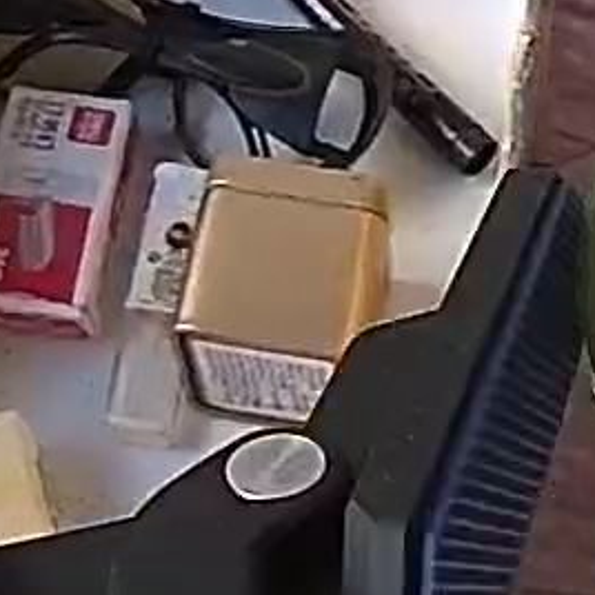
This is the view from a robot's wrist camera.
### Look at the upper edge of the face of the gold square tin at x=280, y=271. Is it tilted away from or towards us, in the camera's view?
away

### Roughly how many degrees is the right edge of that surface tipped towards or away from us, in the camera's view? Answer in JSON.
{"direction": "towards", "degrees": 3}

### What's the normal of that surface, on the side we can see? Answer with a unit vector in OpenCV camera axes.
[-0.04, -0.41, -0.91]

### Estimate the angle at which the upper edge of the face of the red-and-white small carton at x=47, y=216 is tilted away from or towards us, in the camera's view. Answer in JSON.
{"direction": "away", "degrees": 33}

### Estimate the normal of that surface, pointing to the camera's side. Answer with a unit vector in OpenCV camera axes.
[-0.03, -0.49, -0.87]

